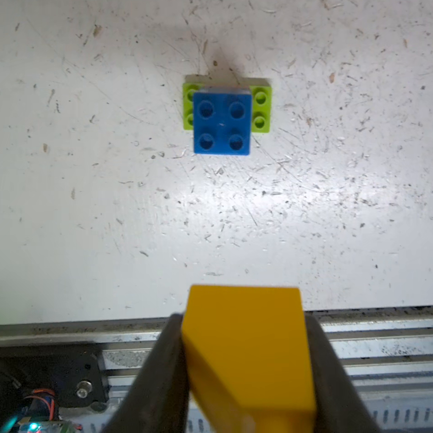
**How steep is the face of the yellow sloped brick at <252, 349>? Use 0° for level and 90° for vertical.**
69°

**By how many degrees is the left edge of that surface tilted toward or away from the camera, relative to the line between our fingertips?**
away from the camera by 1°

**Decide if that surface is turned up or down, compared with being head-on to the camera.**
up

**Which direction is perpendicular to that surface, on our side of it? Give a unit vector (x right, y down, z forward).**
(-0.07, -0.67, -0.74)

